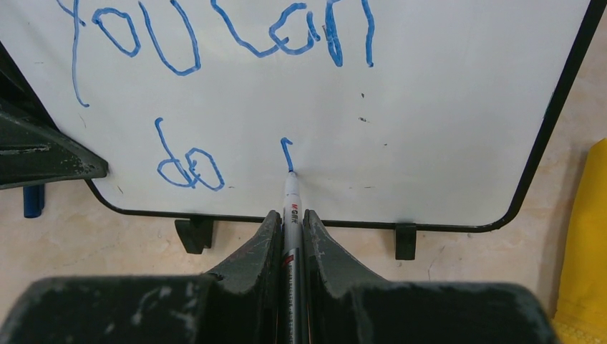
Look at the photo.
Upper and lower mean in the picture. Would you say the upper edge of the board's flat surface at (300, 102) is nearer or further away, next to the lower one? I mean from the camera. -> nearer
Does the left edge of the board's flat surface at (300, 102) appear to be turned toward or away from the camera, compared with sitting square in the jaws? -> away from the camera
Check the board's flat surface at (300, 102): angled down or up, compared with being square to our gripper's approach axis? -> up
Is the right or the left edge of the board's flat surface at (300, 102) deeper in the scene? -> the left edge
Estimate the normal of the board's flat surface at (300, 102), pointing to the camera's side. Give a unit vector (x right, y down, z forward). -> (-0.18, 0.60, -0.78)
